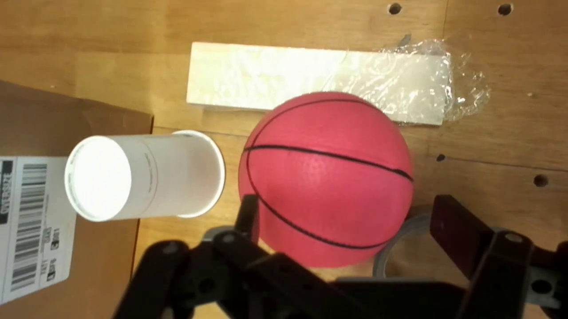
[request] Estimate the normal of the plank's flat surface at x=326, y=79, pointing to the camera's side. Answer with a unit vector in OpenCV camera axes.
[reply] x=-0.22, y=0.01, z=-0.98
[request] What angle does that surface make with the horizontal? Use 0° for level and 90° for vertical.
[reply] 5°
